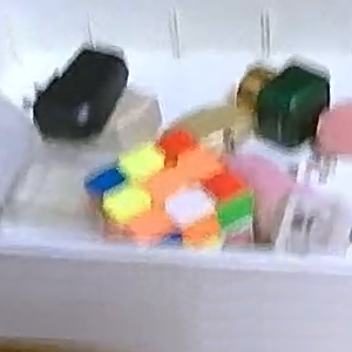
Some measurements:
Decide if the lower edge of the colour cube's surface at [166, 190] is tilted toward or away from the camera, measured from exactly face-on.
Toward.
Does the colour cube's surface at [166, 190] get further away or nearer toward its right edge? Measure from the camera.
Nearer.
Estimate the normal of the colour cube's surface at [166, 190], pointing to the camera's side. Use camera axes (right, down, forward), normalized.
(-0.15, -0.72, -0.68)
